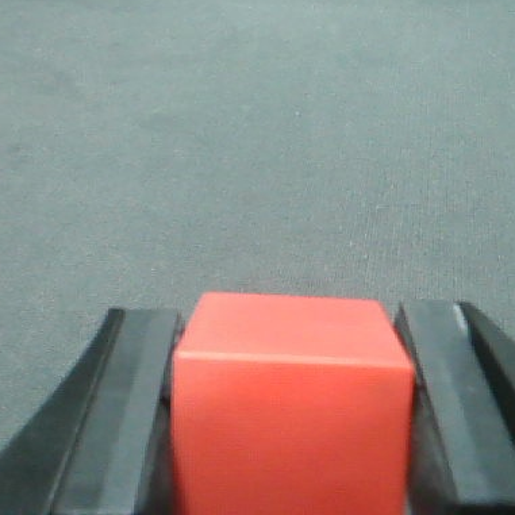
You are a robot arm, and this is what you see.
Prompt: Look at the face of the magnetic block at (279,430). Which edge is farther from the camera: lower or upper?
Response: Lower.

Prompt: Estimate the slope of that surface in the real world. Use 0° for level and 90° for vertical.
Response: 63°.

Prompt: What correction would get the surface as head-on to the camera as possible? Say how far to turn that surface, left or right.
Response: Turn it left by 2°.

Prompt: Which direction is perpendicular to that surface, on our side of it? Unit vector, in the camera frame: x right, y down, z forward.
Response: (0.00, 0.28, -0.96)

